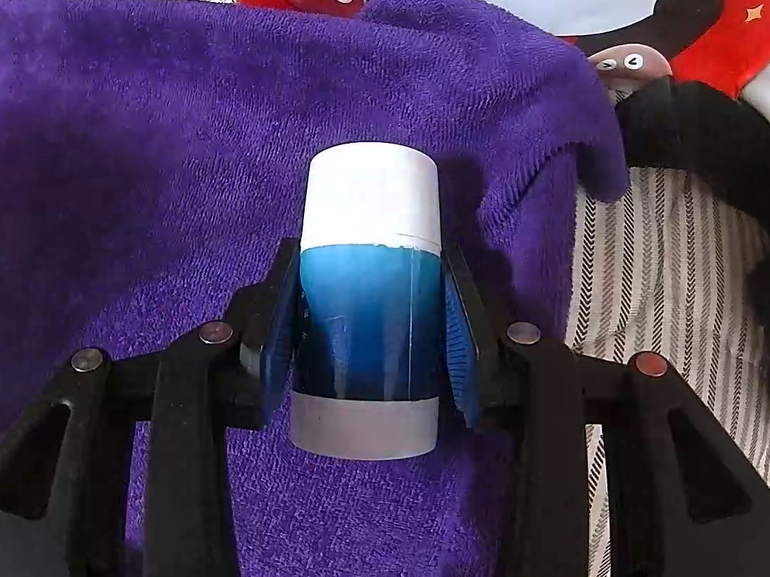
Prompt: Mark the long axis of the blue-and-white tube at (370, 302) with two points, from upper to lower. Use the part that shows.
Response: (376, 142) and (364, 459)

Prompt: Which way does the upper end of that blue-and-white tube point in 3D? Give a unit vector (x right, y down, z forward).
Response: [0.03, -1.00, 0.04]

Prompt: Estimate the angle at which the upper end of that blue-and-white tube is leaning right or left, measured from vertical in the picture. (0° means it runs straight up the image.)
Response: right by 2°

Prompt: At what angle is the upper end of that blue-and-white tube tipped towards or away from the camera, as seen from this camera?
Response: 0°

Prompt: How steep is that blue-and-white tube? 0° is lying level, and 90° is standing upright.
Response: 5°

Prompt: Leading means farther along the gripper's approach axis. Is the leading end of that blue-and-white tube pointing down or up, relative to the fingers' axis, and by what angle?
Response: up by 53°

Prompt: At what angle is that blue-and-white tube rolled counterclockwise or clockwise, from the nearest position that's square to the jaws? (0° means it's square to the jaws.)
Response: clockwise by 3°

